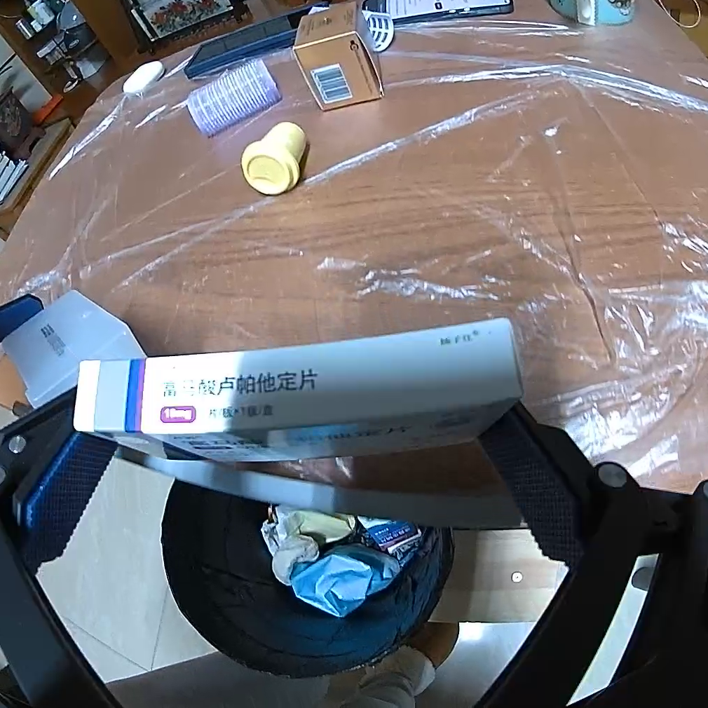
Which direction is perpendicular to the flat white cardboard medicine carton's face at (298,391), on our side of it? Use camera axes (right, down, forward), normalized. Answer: (-0.05, -0.23, -0.97)
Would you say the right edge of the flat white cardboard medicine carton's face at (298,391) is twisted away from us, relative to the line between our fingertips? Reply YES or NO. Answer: NO
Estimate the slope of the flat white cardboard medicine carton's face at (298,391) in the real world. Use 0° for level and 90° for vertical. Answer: 15 degrees
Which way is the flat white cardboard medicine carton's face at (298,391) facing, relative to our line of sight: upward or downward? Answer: up
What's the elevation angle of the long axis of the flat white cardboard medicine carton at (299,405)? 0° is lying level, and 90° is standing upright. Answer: 16 degrees
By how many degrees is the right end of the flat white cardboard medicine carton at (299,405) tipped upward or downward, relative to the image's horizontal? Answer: up by 3 degrees
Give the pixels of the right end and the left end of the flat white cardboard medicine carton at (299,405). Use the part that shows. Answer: (522,382) and (74,402)
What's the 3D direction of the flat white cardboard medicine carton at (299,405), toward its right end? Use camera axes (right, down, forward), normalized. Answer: (1.00, -0.07, 0.04)
